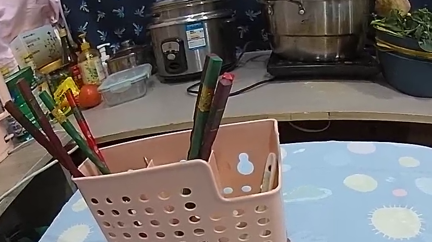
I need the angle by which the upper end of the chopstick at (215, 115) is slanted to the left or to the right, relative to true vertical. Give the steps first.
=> Ends: upper (229, 72); lower (202, 159)
Axis, lower to upper (right, down, forward): (0.22, -0.75, -0.63)
Up: (-0.20, -0.92, -0.35)
Result: 23° right.
